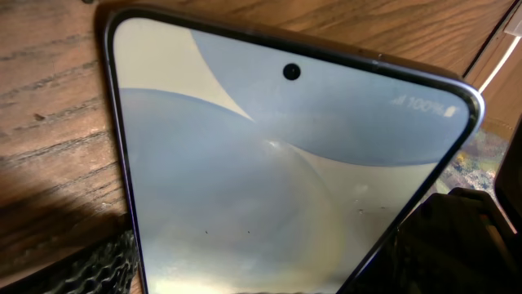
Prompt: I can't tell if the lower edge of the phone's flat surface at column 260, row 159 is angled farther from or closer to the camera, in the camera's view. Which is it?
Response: Farther.

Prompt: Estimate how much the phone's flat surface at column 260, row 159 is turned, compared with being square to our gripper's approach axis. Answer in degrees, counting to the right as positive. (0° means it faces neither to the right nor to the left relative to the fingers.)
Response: -3

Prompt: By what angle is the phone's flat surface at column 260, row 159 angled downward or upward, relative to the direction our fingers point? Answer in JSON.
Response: {"direction": "down", "degrees": 9}

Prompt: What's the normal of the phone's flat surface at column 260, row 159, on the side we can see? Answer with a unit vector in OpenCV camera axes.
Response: x=-0.06, y=0.57, z=-0.82

